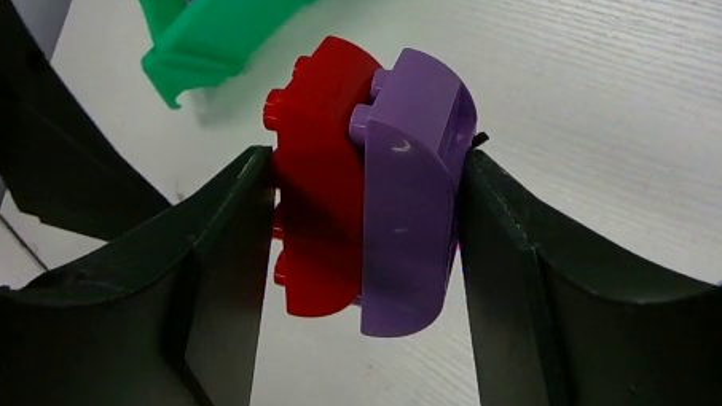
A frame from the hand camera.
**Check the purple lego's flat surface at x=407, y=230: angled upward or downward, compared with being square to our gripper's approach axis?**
Up.

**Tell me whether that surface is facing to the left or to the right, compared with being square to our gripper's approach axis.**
Left.

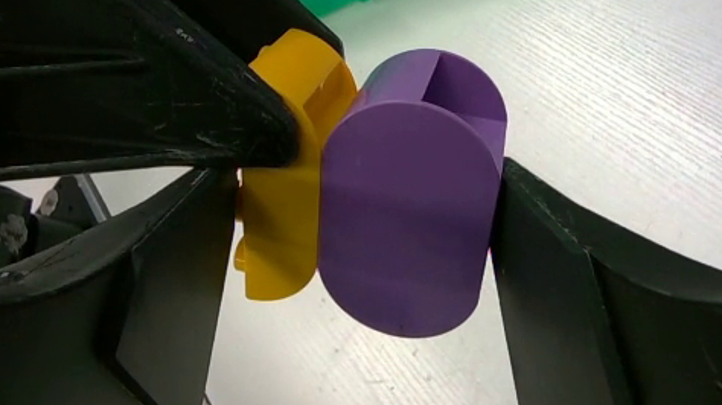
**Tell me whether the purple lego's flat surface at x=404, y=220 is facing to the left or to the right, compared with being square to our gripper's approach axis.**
Left.

